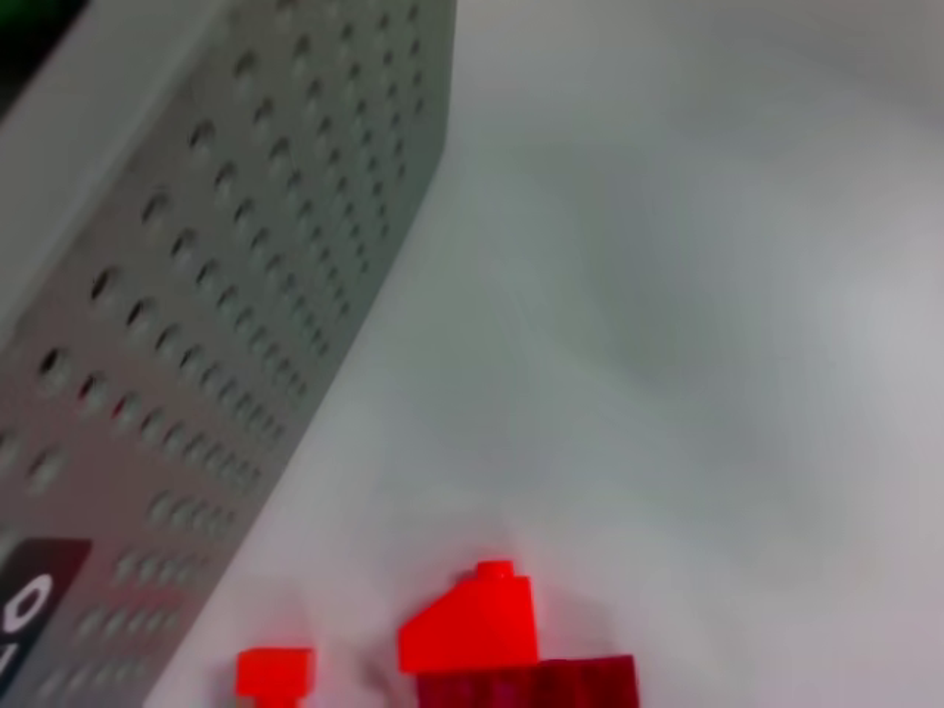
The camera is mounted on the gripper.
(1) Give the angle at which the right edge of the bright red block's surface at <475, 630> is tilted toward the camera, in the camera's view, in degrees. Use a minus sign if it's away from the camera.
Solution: -2
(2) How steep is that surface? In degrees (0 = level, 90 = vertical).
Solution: 1°
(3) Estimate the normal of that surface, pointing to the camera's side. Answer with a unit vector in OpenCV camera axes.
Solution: [0.03, -0.28, -0.96]
